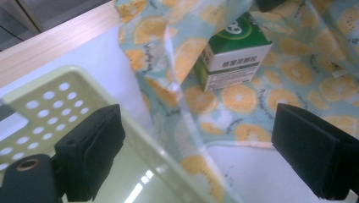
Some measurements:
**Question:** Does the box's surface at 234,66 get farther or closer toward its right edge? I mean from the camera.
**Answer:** farther

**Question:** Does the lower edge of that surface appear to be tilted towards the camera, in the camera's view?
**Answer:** no

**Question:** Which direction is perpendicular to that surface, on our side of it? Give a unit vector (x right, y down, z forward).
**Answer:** (0.27, 0.82, -0.51)

